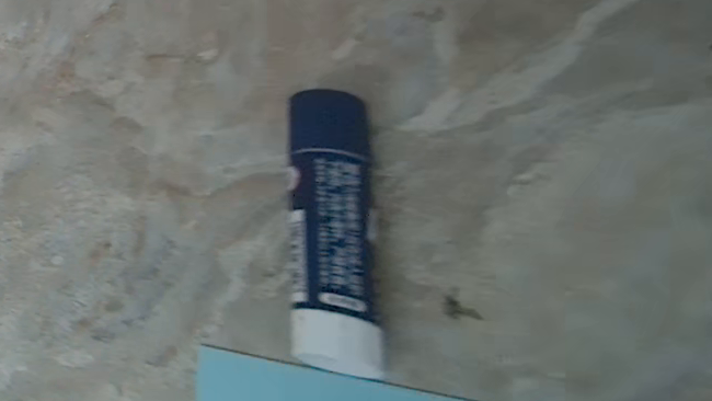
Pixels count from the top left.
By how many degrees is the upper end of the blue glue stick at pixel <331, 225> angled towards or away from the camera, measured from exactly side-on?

18 deg away from the camera

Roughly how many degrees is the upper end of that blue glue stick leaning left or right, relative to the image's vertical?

2 deg left

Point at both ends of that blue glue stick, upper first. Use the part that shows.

<325, 89> and <337, 372>

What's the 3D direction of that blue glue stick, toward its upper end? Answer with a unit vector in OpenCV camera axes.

x=0.03, y=-0.94, z=0.33

